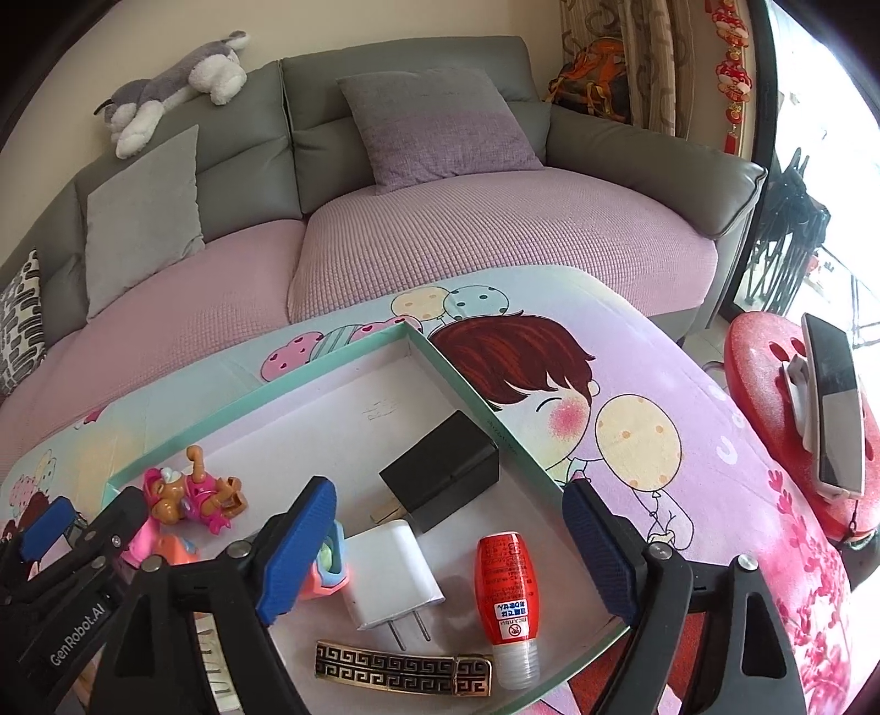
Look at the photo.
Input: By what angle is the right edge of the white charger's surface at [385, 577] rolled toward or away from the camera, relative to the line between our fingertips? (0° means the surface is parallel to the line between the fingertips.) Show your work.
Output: Normal (right, down, forward): x=-0.06, y=-0.71, z=-0.70
Line between the fingertips: x=1.00, y=0.00, z=-0.02
Result: toward the camera by 3 degrees
